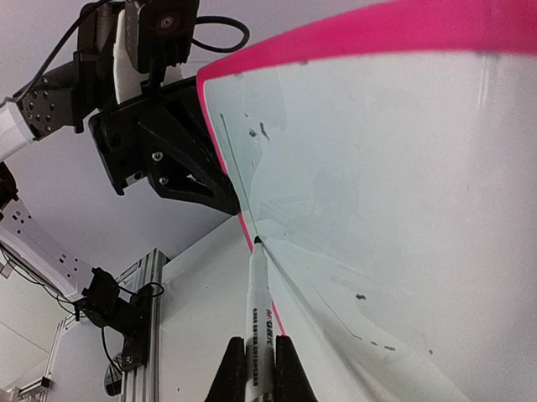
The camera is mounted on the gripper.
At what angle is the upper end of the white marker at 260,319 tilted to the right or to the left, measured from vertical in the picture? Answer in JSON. {"direction": "left", "degrees": 1}
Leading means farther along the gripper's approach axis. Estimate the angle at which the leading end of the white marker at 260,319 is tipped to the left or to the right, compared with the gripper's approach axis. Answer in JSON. {"direction": "left", "degrees": 1}
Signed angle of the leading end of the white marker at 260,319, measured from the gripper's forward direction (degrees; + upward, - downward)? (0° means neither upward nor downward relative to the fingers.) 5
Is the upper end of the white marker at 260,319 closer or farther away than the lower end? farther away
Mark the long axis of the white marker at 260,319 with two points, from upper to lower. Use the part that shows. 258,237 and 261,401
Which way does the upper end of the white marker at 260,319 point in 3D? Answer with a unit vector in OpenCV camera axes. x=-0.04, y=-0.51, z=0.86
